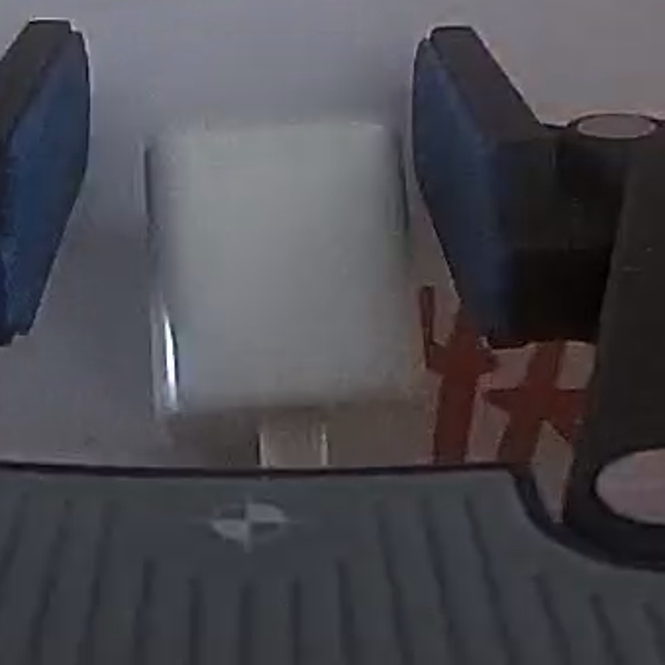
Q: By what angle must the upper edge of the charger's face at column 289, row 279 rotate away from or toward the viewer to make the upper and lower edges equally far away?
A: Turn it 11° toward the viewer
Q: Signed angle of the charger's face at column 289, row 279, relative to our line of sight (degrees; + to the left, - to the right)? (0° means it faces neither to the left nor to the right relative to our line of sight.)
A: -4
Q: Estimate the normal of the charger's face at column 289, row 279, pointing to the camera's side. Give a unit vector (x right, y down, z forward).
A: [0.09, -0.16, -0.98]
